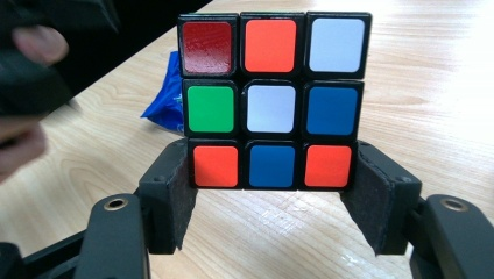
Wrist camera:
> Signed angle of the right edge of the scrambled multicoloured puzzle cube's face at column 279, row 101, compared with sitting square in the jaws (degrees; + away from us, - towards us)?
-3
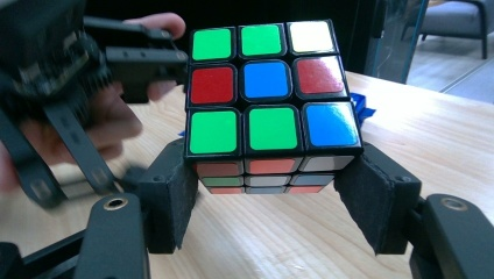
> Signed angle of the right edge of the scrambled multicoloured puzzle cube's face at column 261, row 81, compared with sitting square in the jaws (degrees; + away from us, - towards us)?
-4
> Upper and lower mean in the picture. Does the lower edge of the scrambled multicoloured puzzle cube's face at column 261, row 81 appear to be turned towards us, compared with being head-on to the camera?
Yes
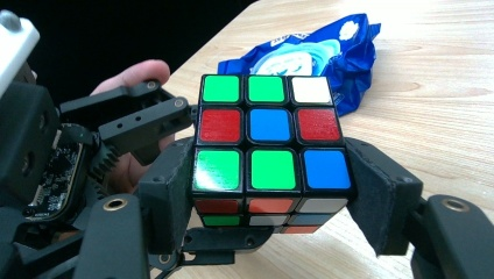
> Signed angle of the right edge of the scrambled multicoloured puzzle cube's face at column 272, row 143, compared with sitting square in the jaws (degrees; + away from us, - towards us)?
2
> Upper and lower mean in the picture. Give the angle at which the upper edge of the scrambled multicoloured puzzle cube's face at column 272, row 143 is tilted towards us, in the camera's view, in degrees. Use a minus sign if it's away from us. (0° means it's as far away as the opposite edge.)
-30
